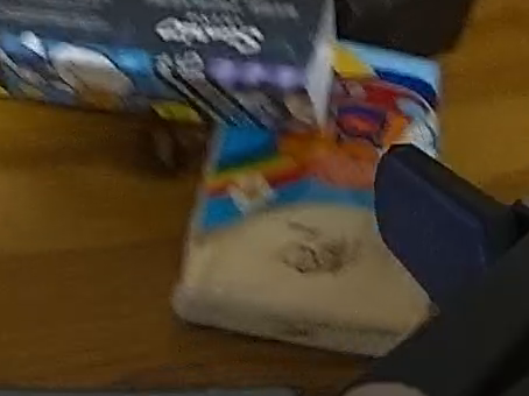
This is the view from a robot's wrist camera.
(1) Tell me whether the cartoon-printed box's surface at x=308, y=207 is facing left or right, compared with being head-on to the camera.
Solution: Right
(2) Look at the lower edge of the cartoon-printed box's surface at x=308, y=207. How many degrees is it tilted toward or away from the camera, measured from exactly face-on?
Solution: Toward the camera by 26°
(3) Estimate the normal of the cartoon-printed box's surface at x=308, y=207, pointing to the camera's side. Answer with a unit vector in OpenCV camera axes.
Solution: x=0.11, y=-0.45, z=-0.89
